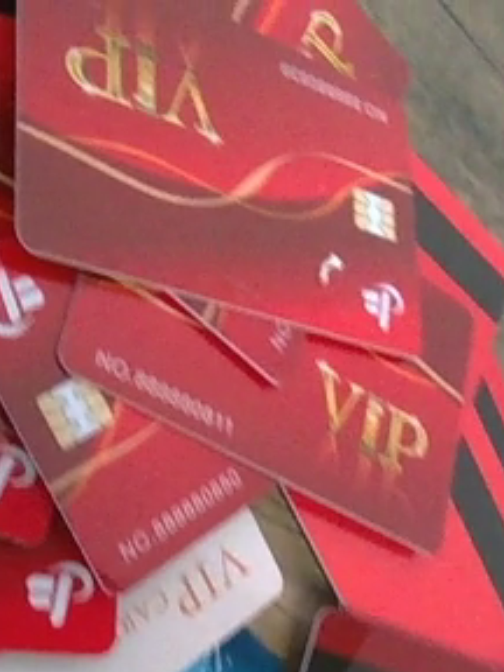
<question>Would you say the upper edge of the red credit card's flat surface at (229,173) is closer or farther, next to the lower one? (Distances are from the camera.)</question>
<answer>farther</answer>
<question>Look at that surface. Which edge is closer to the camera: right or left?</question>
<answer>left</answer>
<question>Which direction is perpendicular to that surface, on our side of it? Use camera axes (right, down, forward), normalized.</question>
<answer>(0.60, -0.32, -0.73)</answer>
